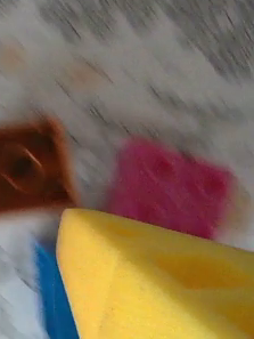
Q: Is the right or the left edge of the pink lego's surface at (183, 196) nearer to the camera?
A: the left edge
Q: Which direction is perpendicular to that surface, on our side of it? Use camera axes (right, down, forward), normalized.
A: (0.31, -0.02, -0.95)
